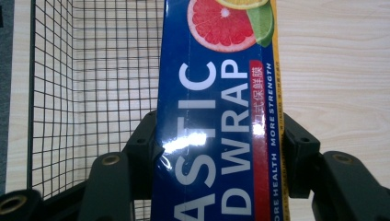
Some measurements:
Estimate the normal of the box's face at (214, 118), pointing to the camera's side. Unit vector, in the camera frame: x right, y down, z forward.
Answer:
(0.00, -0.20, -0.98)
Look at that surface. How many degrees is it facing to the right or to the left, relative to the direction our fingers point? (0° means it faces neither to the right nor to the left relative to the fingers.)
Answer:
0°.
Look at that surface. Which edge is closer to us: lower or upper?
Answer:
The lower edge.
